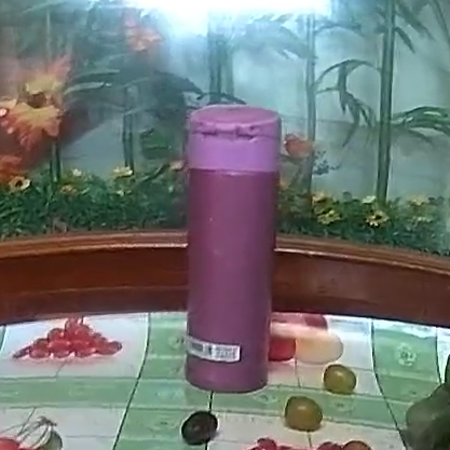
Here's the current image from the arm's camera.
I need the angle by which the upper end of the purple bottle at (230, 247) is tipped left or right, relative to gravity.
right by 1°
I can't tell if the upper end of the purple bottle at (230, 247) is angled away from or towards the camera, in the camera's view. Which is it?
towards the camera
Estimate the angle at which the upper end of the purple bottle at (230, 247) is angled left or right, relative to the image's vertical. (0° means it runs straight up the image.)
right by 3°
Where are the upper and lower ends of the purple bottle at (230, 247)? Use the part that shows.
(237, 105) and (222, 391)
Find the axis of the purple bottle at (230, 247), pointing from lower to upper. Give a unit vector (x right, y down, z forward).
x=0.05, y=-0.99, z=-0.15
